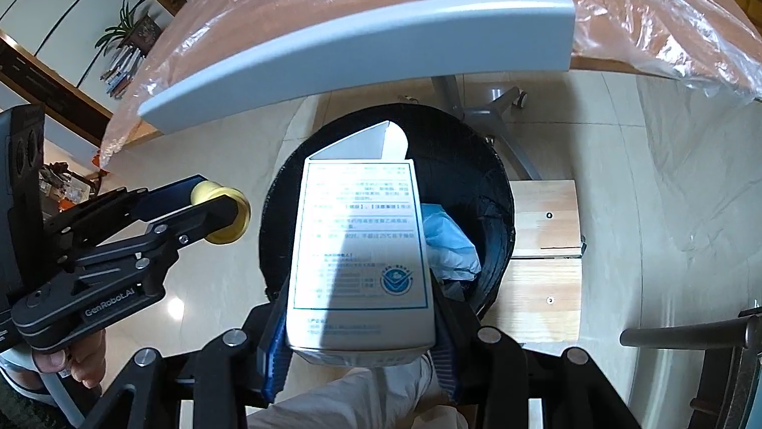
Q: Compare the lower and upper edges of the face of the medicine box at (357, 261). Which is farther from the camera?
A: Upper.
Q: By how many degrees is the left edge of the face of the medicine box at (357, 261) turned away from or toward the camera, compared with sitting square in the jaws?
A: 3 degrees away.
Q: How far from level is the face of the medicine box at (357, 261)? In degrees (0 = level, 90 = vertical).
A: 23 degrees.
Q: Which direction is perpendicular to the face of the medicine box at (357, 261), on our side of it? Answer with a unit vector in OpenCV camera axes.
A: x=0.00, y=-0.53, z=-0.85
